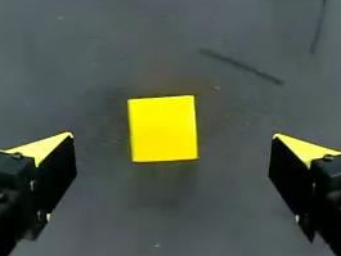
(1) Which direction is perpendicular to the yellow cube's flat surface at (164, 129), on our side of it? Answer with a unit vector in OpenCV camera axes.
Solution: x=-0.07, y=0.08, z=-0.99
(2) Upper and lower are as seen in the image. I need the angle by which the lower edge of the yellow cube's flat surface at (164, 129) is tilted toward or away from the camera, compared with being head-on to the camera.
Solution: 5 degrees away from the camera
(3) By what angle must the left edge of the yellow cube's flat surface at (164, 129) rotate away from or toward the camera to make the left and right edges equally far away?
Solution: Turn it 5 degrees toward the camera
